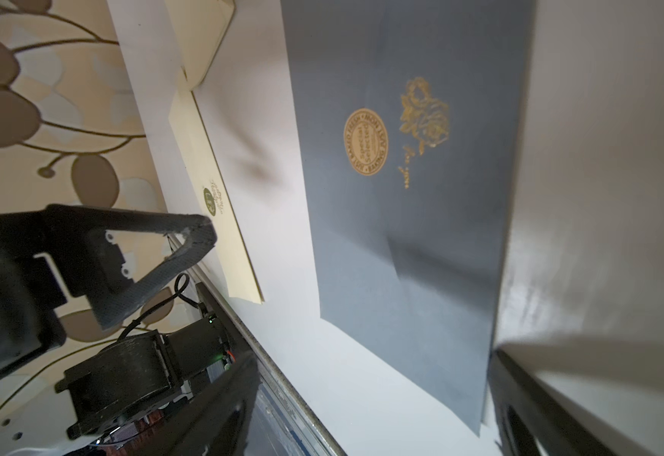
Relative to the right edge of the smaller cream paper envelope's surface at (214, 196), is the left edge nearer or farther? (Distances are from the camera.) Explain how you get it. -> Normal (right, down, forward): [-0.76, 0.29, -0.58]
Result: Farther
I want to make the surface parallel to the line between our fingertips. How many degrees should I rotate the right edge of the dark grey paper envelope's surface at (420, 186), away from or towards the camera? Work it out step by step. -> Normal (right, down, forward): [-0.76, 0.29, -0.58]
Line between the fingertips: [0.99, 0.01, -0.16]
Result: Turn it 41° away from the camera
